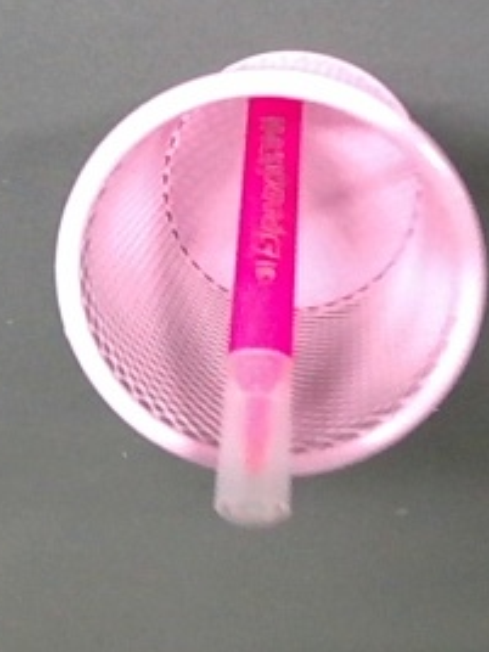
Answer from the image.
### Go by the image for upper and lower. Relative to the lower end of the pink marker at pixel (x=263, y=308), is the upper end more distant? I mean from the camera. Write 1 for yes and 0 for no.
1

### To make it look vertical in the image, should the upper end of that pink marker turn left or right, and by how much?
turn it left by 2 deg

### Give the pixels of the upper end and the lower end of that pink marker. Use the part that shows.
(x=271, y=99) and (x=255, y=524)

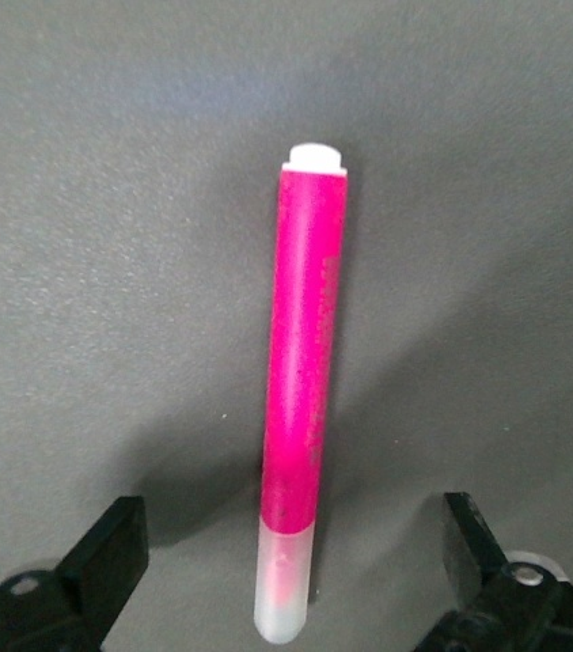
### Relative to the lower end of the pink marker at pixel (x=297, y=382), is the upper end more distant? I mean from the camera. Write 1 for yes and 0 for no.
0

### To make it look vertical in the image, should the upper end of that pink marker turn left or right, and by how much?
turn it left by 5 deg

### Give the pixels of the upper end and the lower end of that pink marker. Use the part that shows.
(x=318, y=144) and (x=275, y=643)

